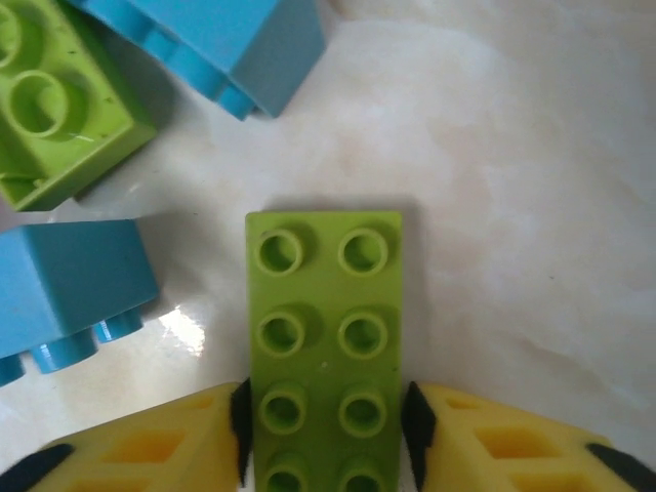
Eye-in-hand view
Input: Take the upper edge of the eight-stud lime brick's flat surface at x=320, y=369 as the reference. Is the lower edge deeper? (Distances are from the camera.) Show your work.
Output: Normal (right, down, forward): x=-0.05, y=0.08, z=-1.00
Result: Yes.
